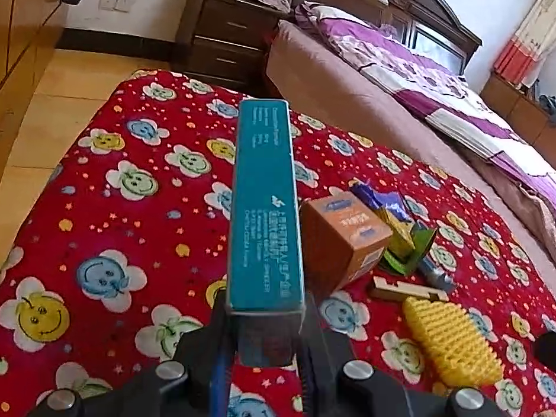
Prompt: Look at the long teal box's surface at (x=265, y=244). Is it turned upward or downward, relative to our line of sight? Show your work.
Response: Normal (right, down, forward): x=-0.03, y=-0.61, z=-0.79
Result: Up

